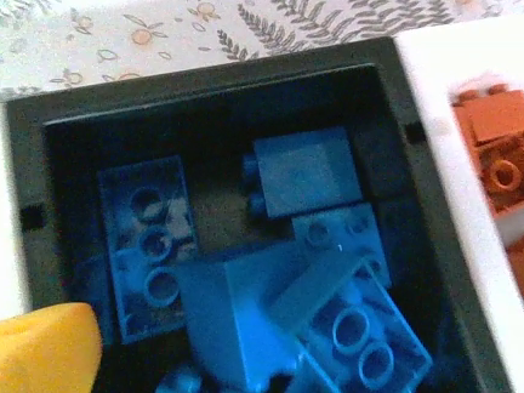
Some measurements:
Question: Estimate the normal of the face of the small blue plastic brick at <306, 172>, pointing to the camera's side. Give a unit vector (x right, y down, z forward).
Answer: [0.06, -0.19, -0.98]

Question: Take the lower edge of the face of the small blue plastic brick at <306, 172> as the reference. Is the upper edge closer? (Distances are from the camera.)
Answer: no

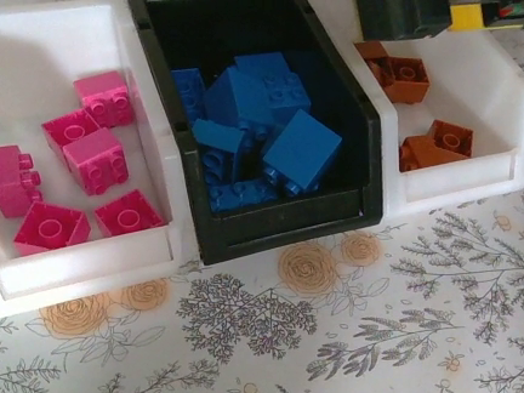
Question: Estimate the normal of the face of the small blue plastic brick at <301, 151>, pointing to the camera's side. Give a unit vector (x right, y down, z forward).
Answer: [-0.03, -0.19, -0.98]

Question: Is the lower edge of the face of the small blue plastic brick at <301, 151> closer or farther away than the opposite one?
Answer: closer

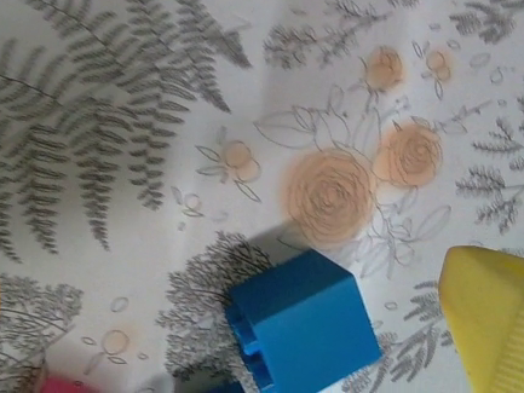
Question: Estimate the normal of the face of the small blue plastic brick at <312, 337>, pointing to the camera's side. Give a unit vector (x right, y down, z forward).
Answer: [0.29, 0.16, -0.94]

